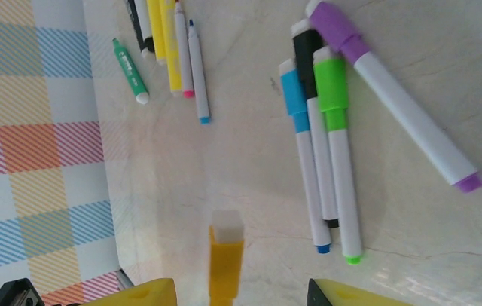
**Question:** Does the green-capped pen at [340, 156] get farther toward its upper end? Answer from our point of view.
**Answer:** no

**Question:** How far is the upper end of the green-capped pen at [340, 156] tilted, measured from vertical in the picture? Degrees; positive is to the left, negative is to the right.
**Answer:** 7

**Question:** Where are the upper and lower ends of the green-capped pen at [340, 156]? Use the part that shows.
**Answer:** [327, 46] and [353, 264]

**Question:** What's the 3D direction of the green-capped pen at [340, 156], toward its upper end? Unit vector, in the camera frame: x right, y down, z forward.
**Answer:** [-0.18, -0.98, -0.08]

